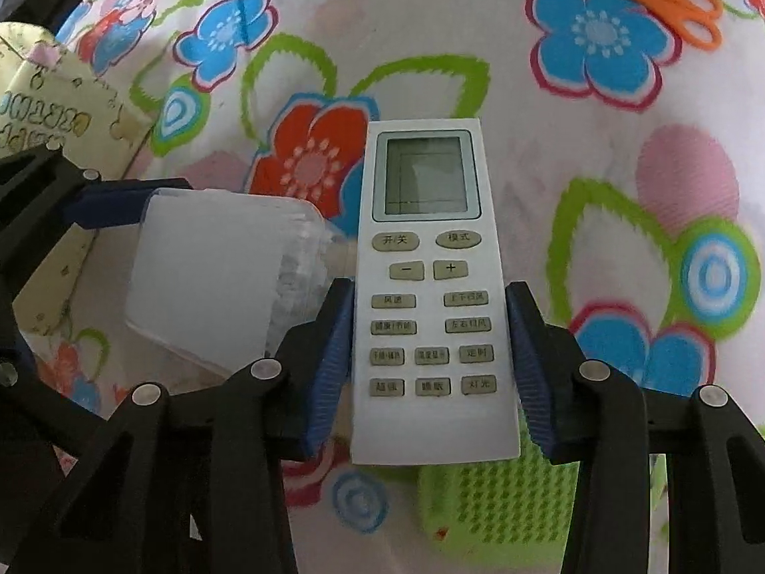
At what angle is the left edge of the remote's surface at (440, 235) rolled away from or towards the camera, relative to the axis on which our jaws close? 3° away from the camera
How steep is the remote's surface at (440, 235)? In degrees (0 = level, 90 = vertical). 15°
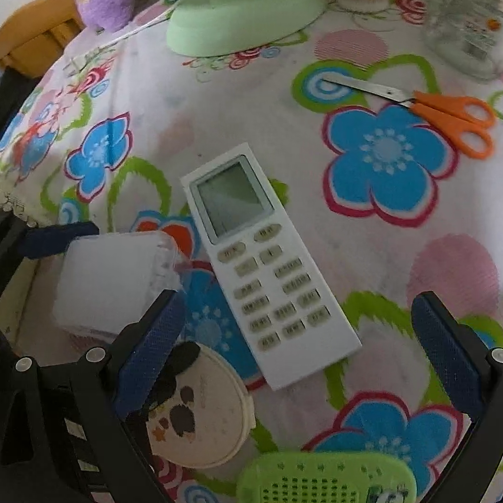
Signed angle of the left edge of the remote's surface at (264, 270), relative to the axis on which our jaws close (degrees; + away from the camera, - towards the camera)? 9
